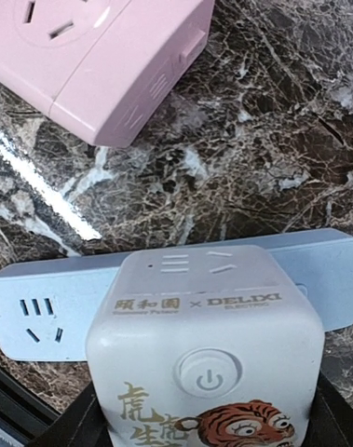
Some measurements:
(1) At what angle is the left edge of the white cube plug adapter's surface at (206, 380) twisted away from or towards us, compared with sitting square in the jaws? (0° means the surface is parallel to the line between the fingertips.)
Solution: Towards us by 6°.
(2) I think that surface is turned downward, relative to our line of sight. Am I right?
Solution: Yes.
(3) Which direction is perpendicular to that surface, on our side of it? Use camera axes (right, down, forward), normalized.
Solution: (-0.01, 0.20, -0.98)
